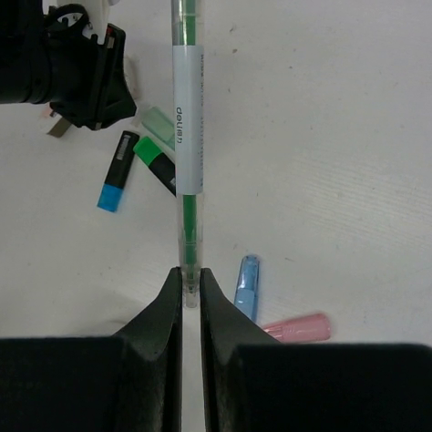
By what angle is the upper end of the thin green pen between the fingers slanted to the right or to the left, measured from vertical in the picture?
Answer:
left by 1°
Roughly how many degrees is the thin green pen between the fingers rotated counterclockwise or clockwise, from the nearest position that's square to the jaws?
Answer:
CCW by 1°
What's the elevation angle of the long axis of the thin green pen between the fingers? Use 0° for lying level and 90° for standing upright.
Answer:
24°
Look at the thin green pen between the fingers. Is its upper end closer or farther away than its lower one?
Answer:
closer
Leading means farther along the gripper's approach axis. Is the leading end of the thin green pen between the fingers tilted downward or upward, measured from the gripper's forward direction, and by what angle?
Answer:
up by 63°
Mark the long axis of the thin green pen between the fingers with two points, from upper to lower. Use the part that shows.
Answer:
[187, 0] and [192, 306]
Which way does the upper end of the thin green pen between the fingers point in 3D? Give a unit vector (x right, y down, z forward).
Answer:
x=0.01, y=-0.93, z=-0.37
